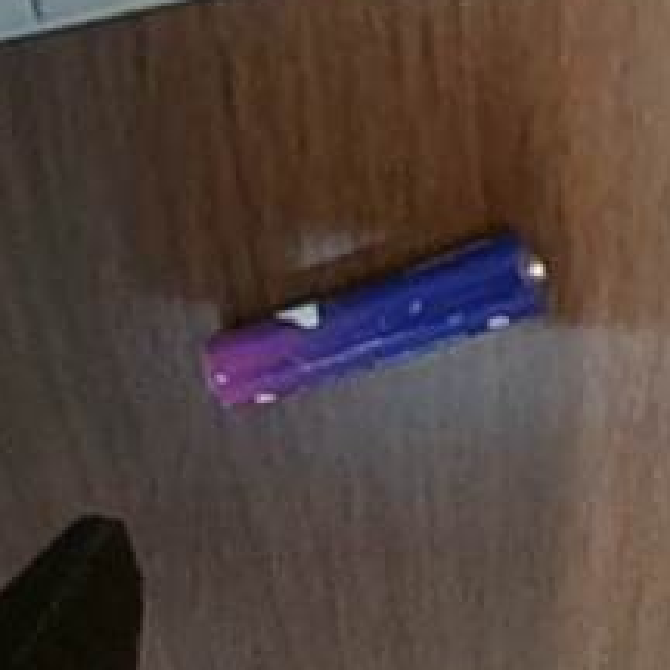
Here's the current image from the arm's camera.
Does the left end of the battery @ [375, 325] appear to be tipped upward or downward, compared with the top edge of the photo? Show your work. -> Ends: left [206, 380]; right [543, 266]
Result: Down
